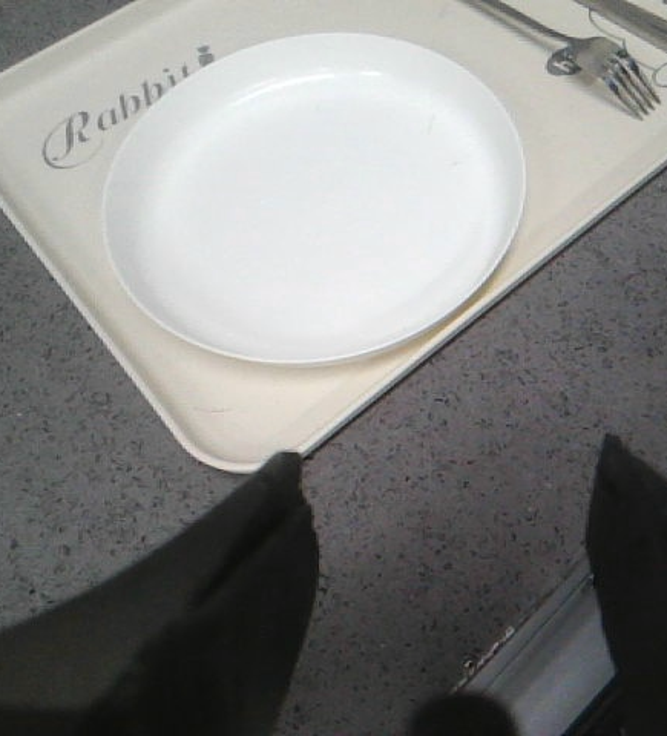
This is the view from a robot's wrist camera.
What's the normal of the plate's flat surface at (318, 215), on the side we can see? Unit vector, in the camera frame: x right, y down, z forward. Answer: [-0.19, -0.45, -0.87]
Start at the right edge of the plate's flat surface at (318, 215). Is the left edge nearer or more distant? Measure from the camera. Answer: more distant
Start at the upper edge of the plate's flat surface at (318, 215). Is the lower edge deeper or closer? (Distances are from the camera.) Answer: closer
